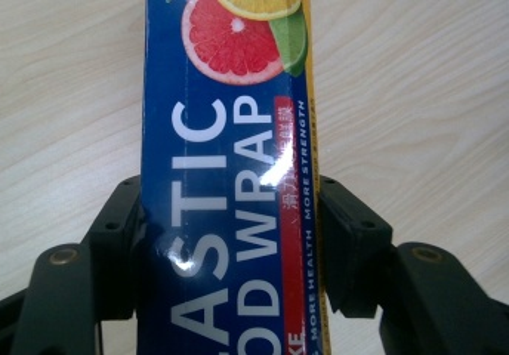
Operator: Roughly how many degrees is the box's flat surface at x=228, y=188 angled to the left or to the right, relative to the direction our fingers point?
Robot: Left by 5°
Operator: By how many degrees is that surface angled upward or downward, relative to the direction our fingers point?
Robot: Up by 28°
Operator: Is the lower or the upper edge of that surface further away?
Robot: Upper
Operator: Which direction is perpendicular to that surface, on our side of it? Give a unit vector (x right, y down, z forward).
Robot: (0.10, -0.19, -0.98)
